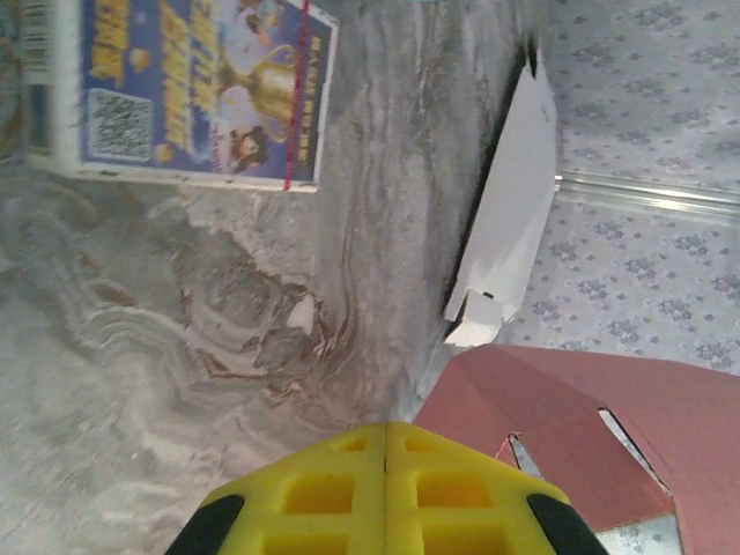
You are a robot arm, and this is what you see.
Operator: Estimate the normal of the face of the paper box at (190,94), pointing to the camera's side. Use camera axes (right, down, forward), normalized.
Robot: [0.85, 0.24, -0.47]
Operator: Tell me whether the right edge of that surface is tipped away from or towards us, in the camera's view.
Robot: away from us
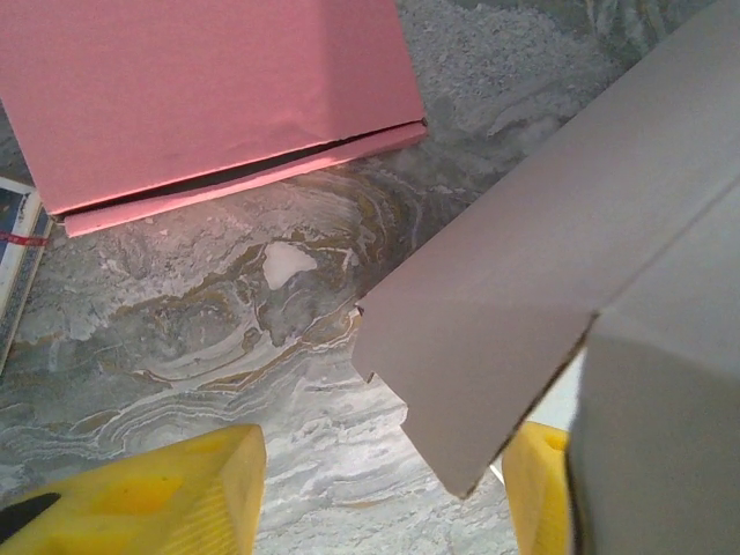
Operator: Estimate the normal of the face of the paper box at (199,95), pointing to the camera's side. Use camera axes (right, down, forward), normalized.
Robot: [0.26, 0.05, -0.96]
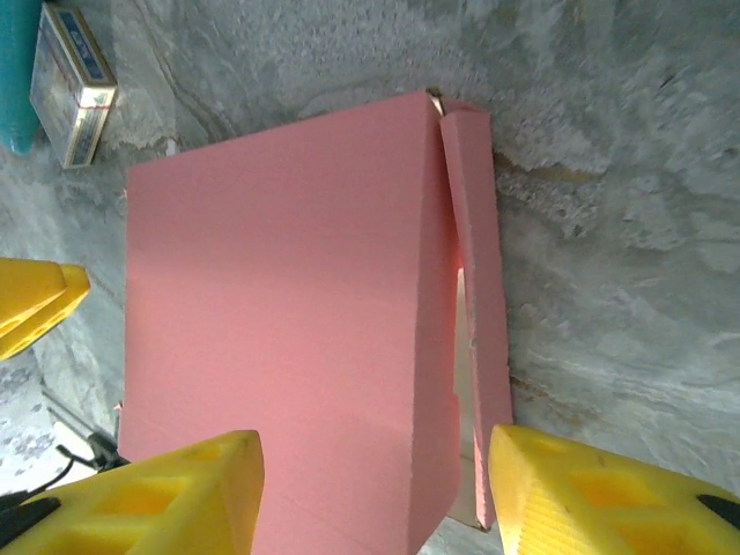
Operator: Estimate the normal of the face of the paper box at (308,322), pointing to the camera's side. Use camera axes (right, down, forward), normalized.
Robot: [-0.64, 0.05, -0.77]
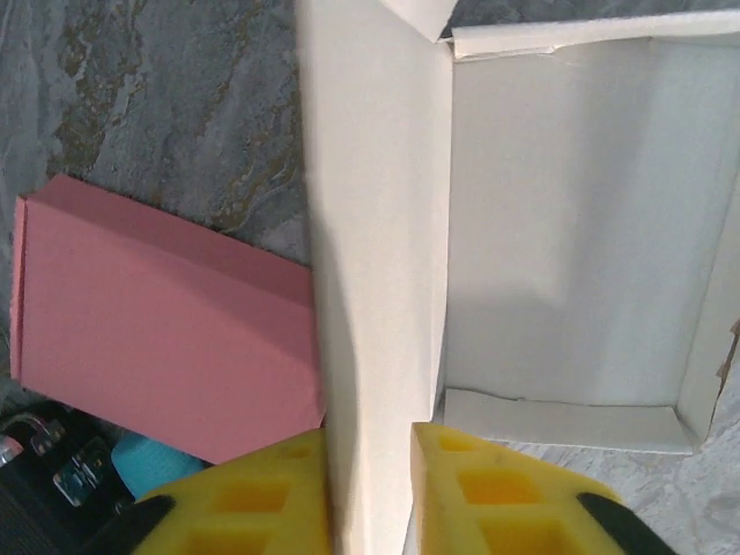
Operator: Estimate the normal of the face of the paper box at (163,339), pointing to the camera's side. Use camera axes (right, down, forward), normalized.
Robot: [-0.14, 0.36, -0.92]
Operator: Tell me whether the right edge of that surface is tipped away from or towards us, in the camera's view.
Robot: towards us
